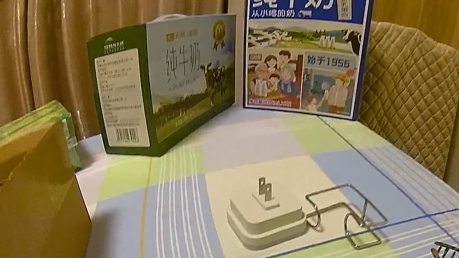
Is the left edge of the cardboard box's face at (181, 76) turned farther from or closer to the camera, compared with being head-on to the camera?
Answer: closer to the camera
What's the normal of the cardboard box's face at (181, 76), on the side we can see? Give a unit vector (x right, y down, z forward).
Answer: [0.90, 0.08, -0.43]
